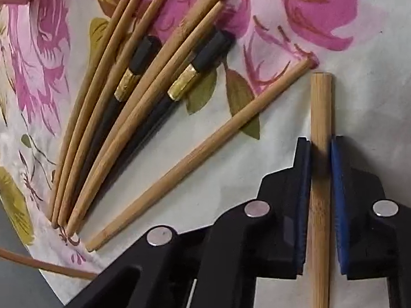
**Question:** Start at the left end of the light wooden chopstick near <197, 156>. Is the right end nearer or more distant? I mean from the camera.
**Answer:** nearer

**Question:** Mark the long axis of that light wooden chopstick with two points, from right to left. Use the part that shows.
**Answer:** <310, 60> and <89, 251>

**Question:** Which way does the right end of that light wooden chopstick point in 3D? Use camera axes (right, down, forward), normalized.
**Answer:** (0.61, -0.51, -0.61)

